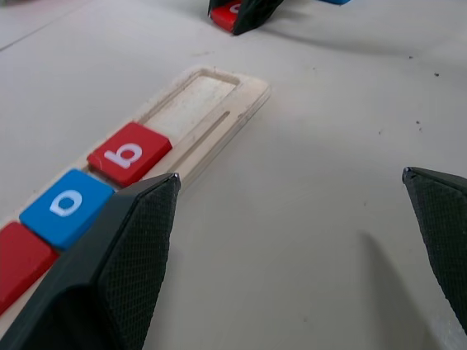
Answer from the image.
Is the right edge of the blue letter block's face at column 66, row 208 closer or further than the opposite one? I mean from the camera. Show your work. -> Normal (right, down, forward): [-0.14, -0.60, -0.79]
Result: Closer
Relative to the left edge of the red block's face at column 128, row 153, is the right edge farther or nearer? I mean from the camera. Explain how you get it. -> Normal (right, down, forward): [-0.14, -0.59, -0.79]
Result: Nearer
